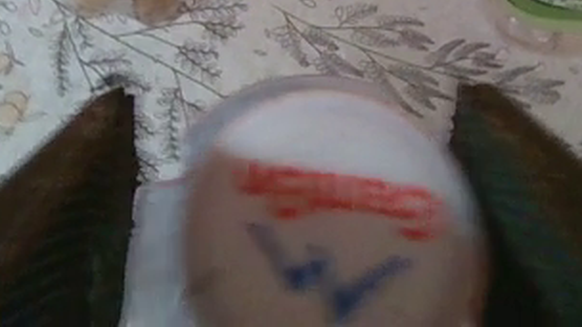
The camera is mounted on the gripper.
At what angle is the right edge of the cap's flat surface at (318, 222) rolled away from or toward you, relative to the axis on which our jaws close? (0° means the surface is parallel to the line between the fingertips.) 2 degrees away from me
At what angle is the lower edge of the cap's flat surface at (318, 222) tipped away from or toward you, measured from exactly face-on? 3 degrees toward me
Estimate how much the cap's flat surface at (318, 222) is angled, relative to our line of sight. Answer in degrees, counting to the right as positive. 4
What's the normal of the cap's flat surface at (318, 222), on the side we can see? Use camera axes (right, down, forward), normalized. (0.04, -0.12, -0.99)
